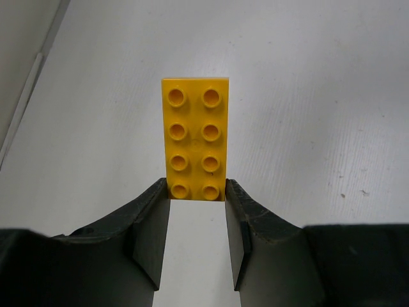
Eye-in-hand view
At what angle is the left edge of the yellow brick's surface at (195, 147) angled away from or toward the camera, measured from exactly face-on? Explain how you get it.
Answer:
Normal (right, down, forward): x=-0.06, y=0.32, z=-0.94
Result: Away by 6°.
